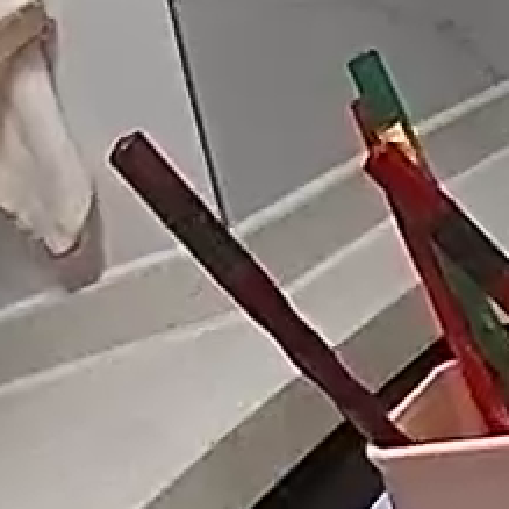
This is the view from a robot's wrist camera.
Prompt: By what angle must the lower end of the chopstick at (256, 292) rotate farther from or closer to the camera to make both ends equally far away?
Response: Turn it 16 degrees closer to the camera

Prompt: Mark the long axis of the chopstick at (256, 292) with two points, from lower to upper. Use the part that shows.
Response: (398, 447) and (119, 138)

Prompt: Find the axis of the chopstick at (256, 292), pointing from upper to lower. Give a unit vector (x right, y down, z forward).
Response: x=0.65, y=0.71, z=0.26

